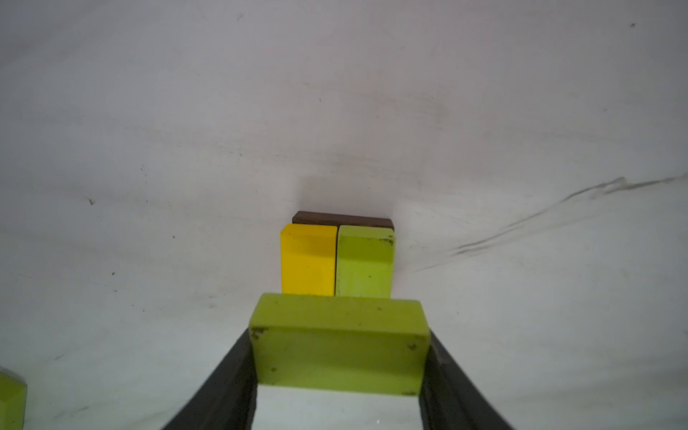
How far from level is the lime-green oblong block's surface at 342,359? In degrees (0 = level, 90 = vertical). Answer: 6 degrees
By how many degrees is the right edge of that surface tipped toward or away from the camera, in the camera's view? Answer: Toward by 4 degrees
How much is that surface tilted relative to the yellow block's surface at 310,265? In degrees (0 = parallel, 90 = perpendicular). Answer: 8 degrees
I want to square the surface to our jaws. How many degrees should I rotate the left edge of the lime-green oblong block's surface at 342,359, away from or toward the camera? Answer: Turn it toward the camera by 4 degrees
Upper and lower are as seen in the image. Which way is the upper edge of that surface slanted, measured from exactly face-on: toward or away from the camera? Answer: Toward
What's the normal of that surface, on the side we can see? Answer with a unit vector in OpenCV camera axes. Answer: (-0.03, 0.37, -0.93)
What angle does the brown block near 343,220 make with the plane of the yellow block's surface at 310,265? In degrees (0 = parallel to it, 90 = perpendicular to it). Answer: 8 degrees
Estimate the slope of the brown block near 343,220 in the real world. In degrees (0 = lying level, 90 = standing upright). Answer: 7 degrees
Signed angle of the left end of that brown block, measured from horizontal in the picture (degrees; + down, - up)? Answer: -4
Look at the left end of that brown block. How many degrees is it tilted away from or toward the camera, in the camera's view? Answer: Toward by 3 degrees
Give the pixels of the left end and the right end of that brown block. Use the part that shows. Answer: 292,217 and 394,223
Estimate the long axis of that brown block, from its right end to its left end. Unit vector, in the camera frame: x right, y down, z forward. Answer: (-1.00, -0.06, -0.06)
